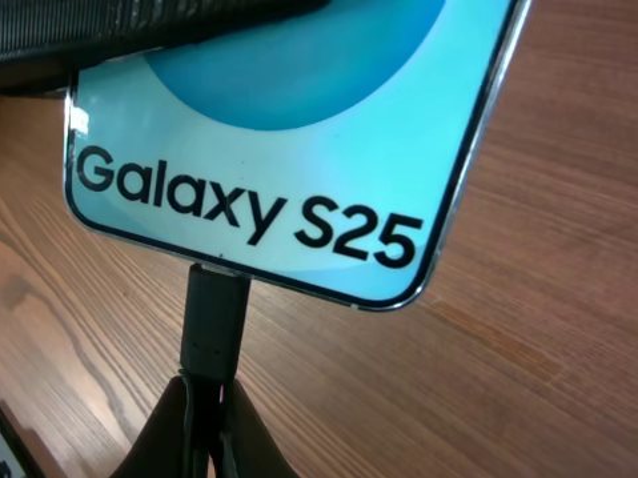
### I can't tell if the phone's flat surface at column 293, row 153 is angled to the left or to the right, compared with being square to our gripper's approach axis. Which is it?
to the left

